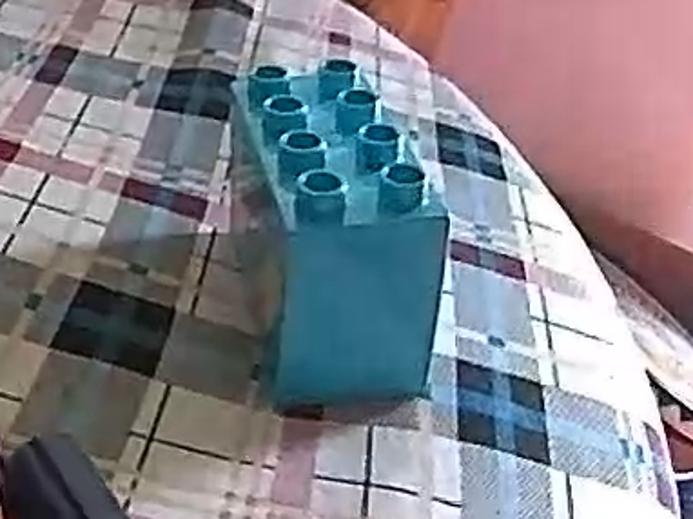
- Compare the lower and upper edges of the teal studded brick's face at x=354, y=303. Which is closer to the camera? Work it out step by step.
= Normal (right, down, forward): x=0.26, y=0.48, z=-0.84
Result: Upper
